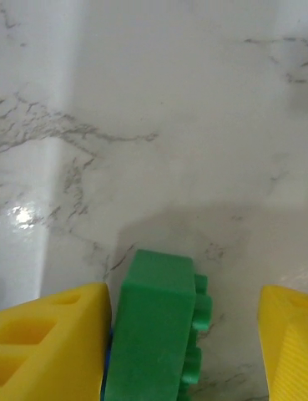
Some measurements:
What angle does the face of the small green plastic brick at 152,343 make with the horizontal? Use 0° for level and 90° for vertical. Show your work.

Normal (right, down, forward): (-0.11, 0.12, -0.99)
Up: (-0.08, 0.13, -0.99)
Result: 2°

